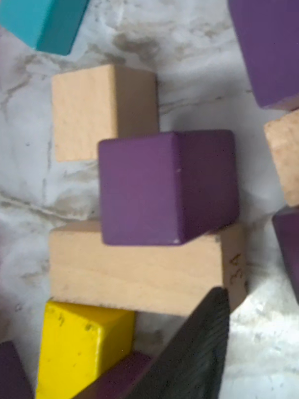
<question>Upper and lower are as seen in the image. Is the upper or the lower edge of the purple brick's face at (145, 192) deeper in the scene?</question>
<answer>The lower edge.</answer>
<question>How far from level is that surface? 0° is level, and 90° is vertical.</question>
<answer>1 degree.</answer>
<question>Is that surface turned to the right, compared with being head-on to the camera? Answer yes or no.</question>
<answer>No.</answer>
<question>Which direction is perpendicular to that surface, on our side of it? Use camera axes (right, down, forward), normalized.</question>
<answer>[-0.71, 0.16, -0.68]</answer>
